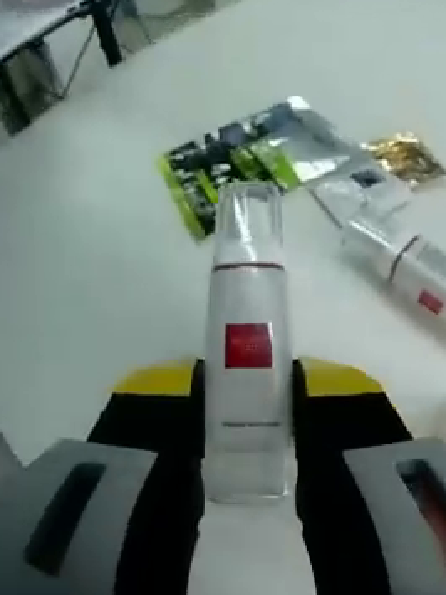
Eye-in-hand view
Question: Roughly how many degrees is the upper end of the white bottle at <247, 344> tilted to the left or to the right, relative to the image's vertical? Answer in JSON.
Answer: {"direction": "right", "degrees": 1}

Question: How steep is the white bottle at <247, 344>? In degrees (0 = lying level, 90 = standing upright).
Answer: 5°

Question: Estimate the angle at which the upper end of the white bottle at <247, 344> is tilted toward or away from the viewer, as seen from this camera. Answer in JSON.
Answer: {"direction": "away", "degrees": 20}

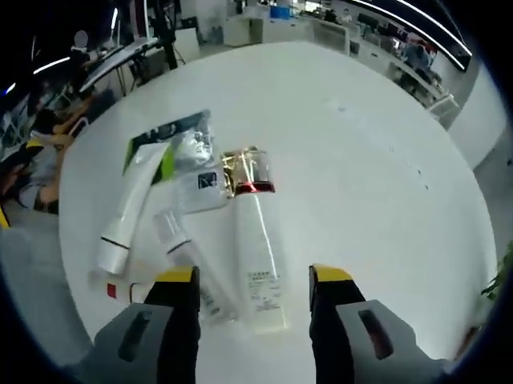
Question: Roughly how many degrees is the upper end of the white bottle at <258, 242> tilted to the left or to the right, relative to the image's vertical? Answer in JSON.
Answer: {"direction": "left", "degrees": 4}

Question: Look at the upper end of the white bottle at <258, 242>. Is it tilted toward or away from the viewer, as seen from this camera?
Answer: Away

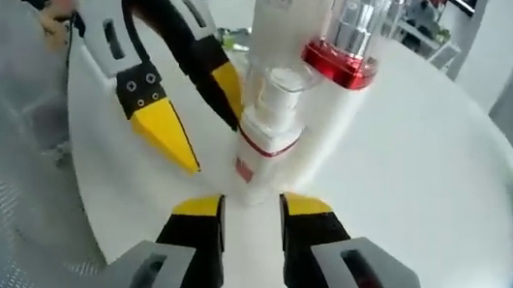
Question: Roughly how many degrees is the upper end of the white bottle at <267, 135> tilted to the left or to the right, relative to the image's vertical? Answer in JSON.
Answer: {"direction": "right", "degrees": 19}

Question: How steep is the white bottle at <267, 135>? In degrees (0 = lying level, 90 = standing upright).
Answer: 82°

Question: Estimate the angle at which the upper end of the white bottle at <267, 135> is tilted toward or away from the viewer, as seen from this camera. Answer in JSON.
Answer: {"direction": "toward", "degrees": 45}

